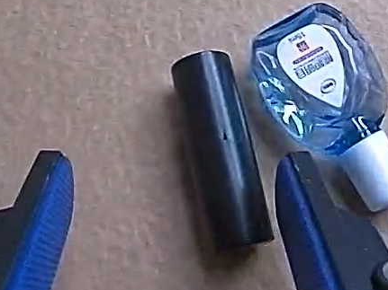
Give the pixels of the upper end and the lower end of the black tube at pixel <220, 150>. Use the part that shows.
<201, 52> and <239, 248>

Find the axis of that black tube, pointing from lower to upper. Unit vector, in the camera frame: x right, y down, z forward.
(-0.18, -0.97, 0.18)

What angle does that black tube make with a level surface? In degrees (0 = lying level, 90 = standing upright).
4°

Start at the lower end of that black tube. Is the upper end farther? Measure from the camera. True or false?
true

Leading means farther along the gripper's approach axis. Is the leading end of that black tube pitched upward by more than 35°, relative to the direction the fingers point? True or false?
true

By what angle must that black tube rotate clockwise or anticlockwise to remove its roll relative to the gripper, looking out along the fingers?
turn it clockwise by 12°

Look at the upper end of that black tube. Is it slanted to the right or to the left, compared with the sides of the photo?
left

